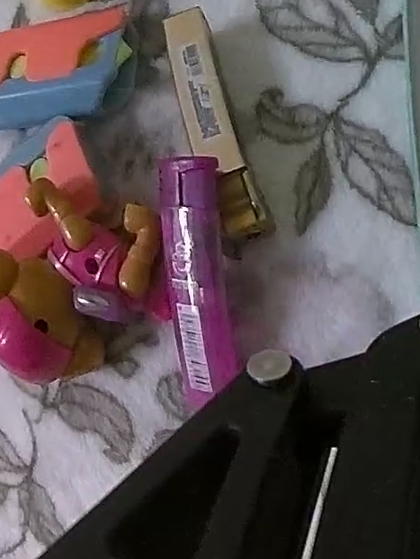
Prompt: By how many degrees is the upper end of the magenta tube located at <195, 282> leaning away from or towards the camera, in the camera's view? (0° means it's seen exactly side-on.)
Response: towards by 9°

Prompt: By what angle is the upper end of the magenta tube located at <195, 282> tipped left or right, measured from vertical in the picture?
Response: left by 7°

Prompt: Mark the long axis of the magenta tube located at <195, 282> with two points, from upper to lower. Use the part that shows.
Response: <186, 155> and <216, 406>

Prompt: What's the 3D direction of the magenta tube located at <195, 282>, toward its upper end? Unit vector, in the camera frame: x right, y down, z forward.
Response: x=-0.07, y=-0.99, z=-0.15

